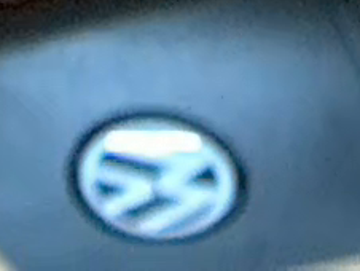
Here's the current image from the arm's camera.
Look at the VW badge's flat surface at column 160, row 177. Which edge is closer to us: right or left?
Right.
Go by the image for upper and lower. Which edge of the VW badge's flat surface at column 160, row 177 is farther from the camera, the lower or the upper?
Lower.
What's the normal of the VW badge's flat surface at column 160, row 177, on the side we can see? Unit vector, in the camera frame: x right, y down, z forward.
[-0.09, 0.79, -0.61]
